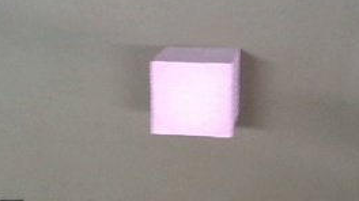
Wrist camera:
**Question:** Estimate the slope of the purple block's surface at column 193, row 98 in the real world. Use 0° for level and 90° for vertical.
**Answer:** 3 deg

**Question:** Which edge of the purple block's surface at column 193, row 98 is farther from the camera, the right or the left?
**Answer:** left

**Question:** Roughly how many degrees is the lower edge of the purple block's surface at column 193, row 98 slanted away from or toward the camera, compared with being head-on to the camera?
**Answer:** away by 16 deg

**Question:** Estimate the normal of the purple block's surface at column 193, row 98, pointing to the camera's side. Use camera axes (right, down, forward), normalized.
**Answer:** [-0.22, 0.27, -0.94]

